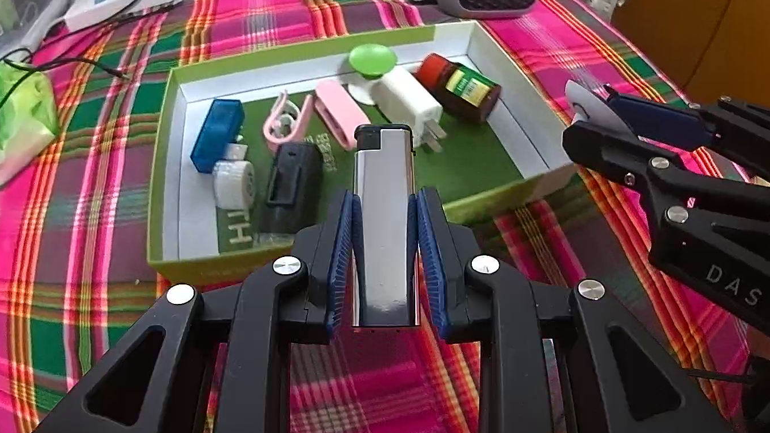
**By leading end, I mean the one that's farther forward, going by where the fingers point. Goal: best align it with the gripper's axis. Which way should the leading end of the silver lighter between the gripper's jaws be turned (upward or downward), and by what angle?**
Turn it down by 39 degrees

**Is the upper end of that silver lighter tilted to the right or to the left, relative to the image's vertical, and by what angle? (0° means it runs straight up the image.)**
Left by 1 degree

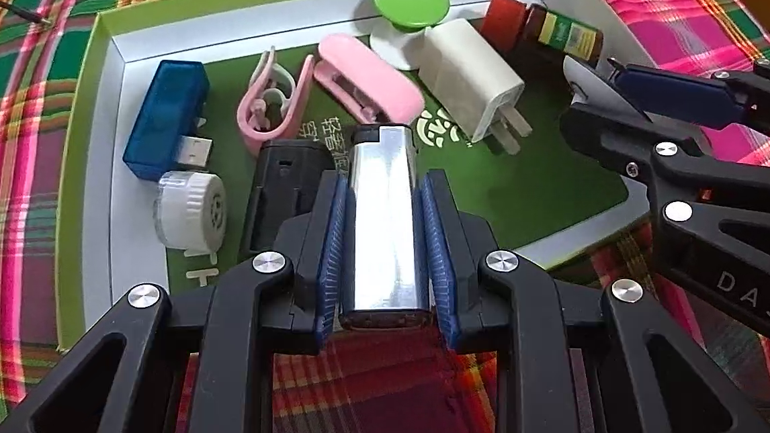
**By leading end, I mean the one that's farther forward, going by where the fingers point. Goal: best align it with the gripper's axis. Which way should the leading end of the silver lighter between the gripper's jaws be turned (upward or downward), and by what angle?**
Turn it down by 19 degrees

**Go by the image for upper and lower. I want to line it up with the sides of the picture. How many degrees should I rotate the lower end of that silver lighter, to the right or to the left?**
Turn it left by 3 degrees

